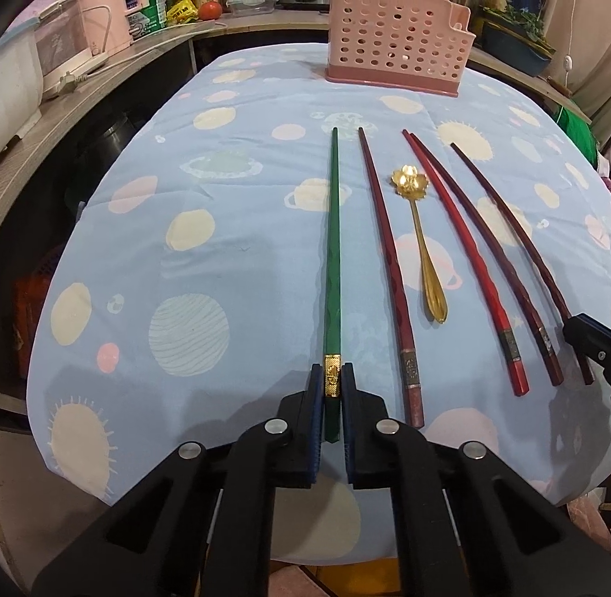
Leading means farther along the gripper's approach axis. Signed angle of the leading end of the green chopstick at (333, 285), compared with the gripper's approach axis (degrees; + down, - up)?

-48

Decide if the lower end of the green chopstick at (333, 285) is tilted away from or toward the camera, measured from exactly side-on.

toward

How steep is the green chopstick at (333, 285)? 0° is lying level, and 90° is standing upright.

1°

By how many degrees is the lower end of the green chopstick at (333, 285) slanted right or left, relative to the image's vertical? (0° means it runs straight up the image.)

left by 1°

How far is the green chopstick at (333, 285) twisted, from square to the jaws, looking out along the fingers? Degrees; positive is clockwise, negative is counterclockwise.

1

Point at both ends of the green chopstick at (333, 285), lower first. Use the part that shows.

(331, 442) and (335, 127)

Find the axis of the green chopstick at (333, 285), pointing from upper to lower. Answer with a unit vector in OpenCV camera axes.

[-0.06, 0.89, -0.45]

